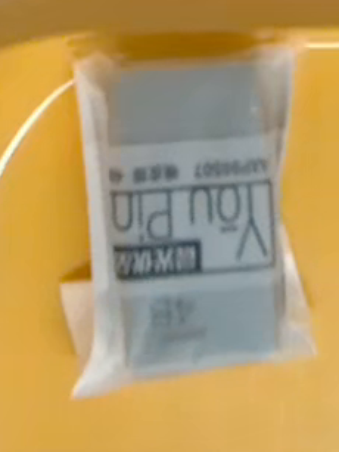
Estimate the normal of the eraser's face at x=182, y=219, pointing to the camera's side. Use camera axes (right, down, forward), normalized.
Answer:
x=-0.05, y=0.31, z=-0.95
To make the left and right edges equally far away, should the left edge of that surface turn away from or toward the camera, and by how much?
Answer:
Turn it toward the camera by 2°.
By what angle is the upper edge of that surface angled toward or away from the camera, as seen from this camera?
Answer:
Toward the camera by 18°.
